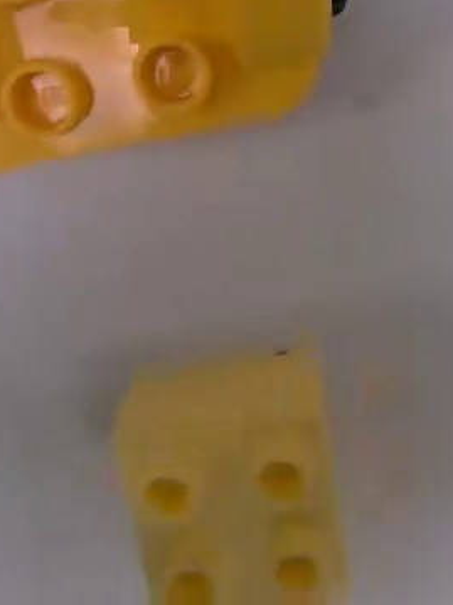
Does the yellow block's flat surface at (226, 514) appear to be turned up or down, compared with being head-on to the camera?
Down
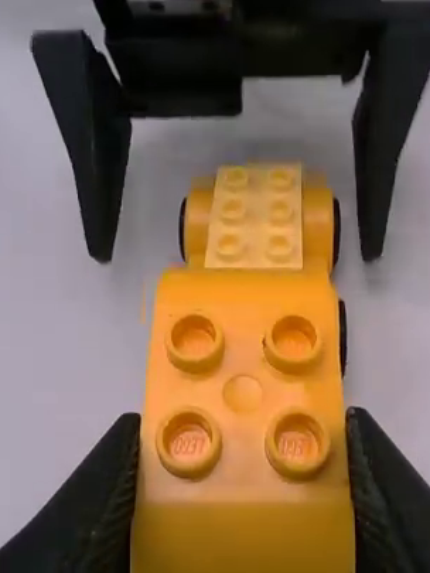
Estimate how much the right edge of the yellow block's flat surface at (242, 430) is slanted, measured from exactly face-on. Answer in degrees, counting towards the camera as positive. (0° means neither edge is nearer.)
1
